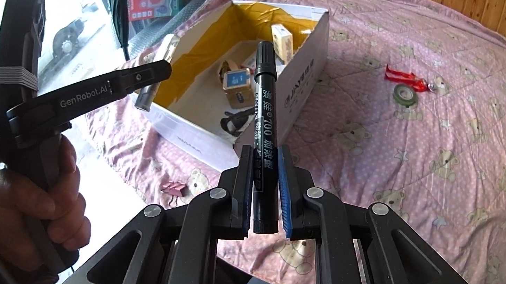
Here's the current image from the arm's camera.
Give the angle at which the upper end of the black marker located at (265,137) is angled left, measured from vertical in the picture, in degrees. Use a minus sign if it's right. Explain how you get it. Ends: upper (264,41); lower (265,233)
Result: 0
